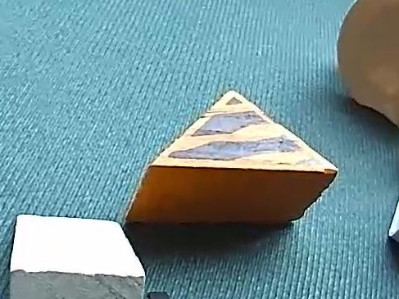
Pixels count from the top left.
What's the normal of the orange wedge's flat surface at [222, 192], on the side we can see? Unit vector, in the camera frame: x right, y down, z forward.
[0.18, 0.78, -0.59]
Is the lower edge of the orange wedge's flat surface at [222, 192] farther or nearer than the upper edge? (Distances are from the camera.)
Farther.
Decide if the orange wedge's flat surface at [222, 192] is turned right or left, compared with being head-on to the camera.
Right.
